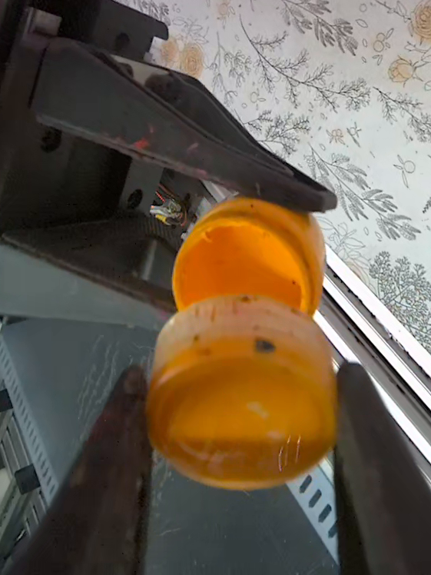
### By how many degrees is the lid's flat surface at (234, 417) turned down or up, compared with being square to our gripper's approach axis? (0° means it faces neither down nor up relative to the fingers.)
12 degrees up

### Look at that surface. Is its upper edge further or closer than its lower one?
closer

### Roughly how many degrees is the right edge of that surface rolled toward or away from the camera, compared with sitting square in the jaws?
0 degrees

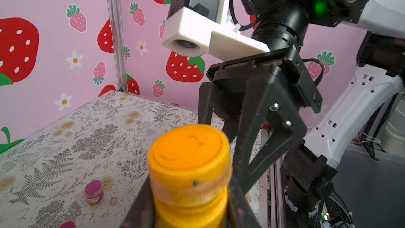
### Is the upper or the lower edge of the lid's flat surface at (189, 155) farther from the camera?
the upper edge

